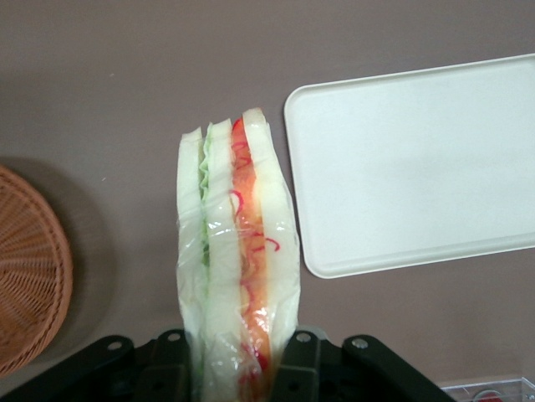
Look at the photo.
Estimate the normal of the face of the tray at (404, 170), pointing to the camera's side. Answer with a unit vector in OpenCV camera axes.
x=0.02, y=0.08, z=-1.00
